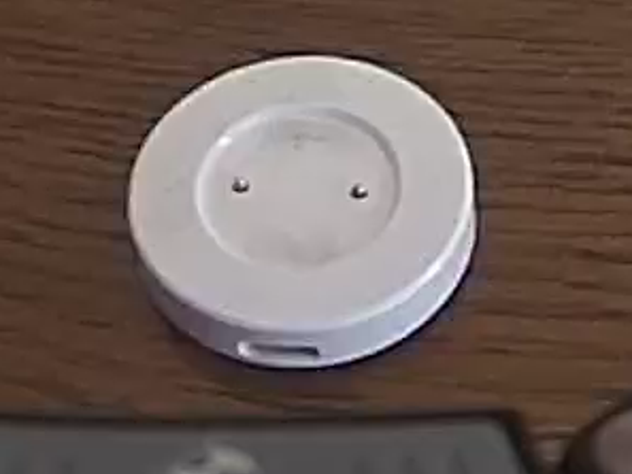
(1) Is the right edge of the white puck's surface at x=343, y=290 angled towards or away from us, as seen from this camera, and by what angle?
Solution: 4° towards
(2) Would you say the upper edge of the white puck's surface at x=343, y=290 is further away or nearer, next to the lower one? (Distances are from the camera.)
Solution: further away
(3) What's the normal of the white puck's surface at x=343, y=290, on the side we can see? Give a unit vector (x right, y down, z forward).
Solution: (-0.07, -0.53, -0.85)
